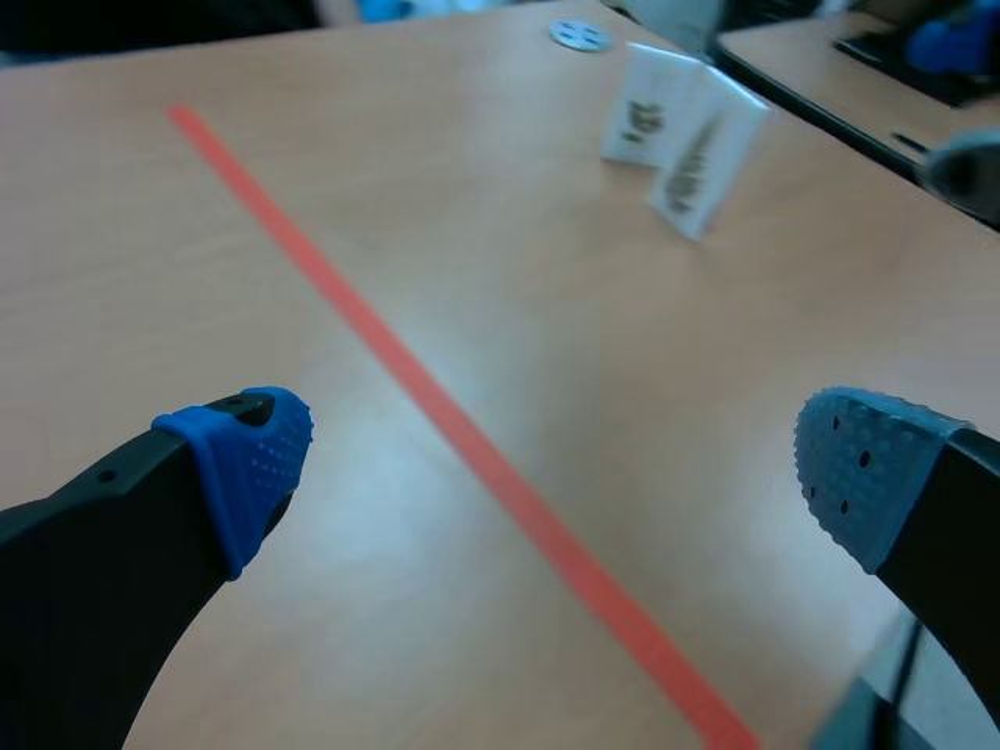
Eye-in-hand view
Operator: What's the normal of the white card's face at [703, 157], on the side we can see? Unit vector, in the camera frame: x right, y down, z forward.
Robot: [-0.78, 0.41, -0.48]
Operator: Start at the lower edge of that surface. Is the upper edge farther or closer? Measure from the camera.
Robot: Closer
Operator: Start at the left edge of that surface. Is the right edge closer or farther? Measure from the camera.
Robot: Closer
